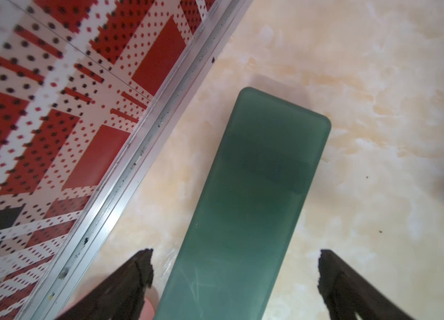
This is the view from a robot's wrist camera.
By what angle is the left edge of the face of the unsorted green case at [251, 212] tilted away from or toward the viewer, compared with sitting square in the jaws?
away by 2°
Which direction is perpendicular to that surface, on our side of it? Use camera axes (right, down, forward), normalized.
(-0.09, -0.03, -1.00)
